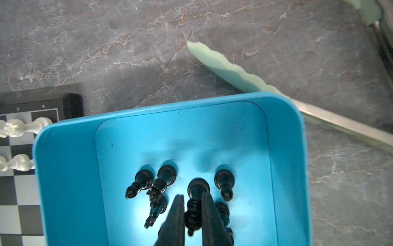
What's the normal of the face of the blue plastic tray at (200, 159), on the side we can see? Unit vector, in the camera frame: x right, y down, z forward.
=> (-0.09, 0.05, -0.99)
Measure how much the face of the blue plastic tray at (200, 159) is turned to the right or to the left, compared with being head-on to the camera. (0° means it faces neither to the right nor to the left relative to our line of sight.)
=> 4 degrees to the left
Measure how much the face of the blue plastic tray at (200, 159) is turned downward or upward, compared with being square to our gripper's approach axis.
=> 24 degrees upward
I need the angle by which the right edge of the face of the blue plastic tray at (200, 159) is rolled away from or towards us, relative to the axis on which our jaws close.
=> 7 degrees towards us
